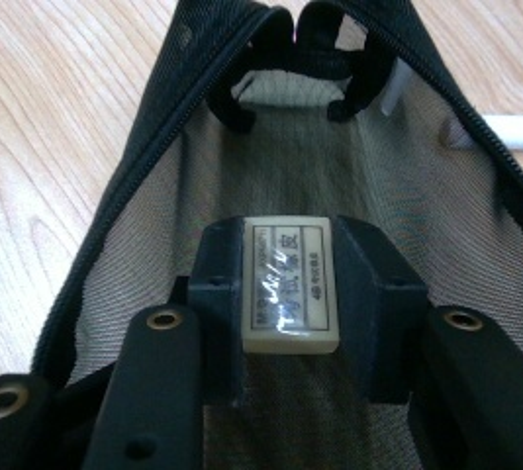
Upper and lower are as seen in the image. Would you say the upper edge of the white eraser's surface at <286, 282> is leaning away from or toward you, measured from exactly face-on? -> Away from me.
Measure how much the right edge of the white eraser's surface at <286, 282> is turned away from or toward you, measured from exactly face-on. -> Away from me by 8°.
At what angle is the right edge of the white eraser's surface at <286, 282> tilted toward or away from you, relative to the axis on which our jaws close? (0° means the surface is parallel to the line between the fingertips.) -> Away from me by 2°.
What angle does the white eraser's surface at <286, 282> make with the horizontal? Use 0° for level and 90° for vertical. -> 17°.
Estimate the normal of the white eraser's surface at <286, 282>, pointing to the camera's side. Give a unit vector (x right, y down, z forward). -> x=0.07, y=-0.54, z=-0.84
